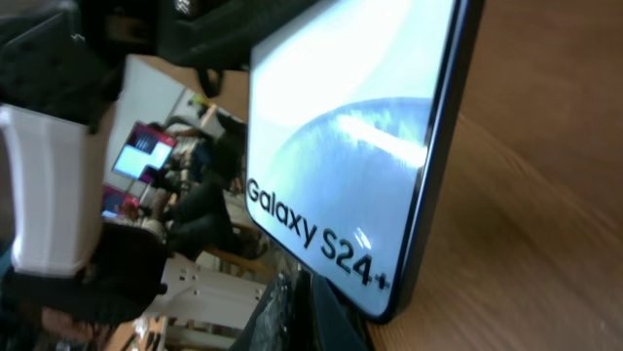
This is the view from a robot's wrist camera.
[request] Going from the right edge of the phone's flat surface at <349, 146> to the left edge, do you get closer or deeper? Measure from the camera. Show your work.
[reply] Normal (right, down, forward): (-0.76, 0.08, -0.64)
Result: deeper
